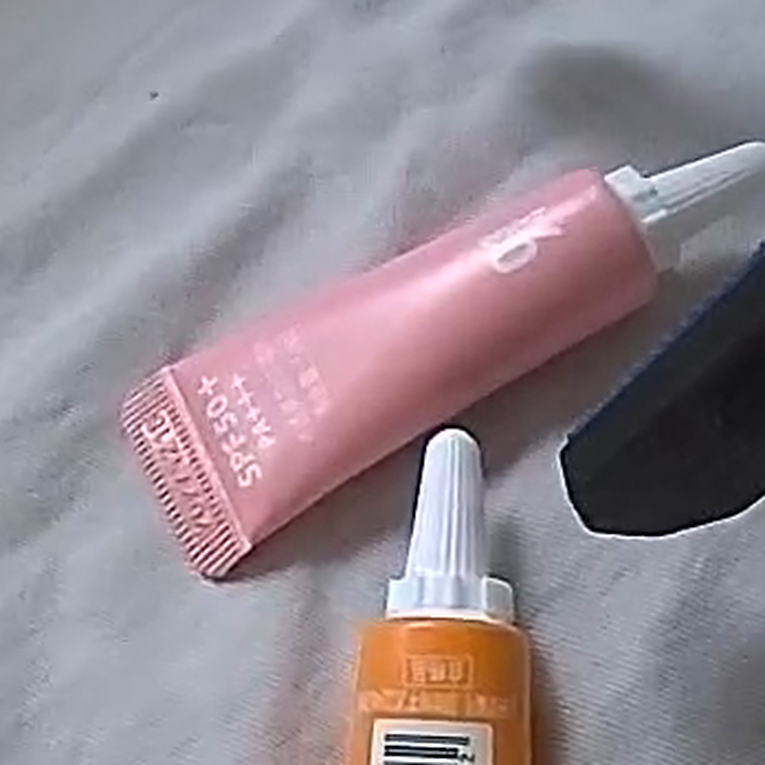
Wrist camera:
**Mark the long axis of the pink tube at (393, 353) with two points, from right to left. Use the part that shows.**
(639, 217) and (149, 494)

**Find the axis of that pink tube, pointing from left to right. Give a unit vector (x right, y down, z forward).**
x=0.87, y=-0.49, z=-0.05

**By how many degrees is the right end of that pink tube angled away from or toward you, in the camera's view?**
2° toward

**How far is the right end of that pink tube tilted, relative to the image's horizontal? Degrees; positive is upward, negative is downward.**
29

